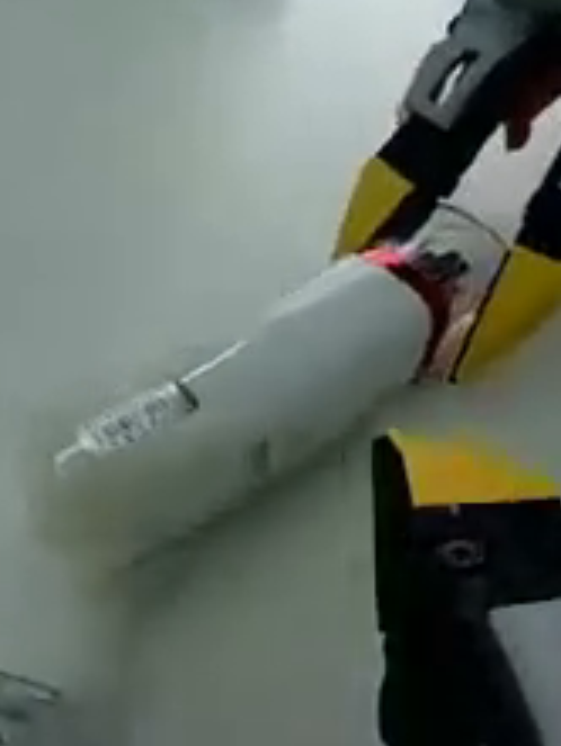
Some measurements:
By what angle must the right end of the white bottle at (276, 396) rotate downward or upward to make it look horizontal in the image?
turn it down by 35°
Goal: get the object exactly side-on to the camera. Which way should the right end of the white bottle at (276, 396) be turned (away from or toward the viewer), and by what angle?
turn it toward the viewer by 34°
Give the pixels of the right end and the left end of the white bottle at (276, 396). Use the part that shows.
(490, 229) and (45, 538)
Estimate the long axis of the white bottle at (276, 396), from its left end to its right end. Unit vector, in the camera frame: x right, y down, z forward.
(0.71, -0.49, 0.50)
